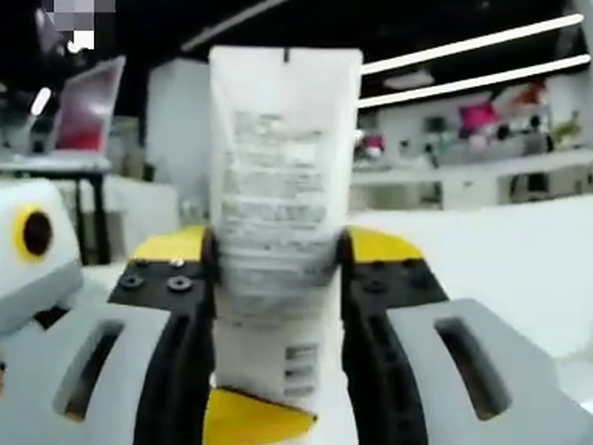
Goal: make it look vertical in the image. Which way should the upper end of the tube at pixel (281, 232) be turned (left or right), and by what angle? Turn it left by 3 degrees.
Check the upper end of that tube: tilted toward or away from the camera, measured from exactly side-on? Toward.
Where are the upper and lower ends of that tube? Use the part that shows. (289, 47) and (271, 411)
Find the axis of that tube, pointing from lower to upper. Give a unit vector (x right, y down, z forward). x=0.05, y=-0.93, z=-0.36
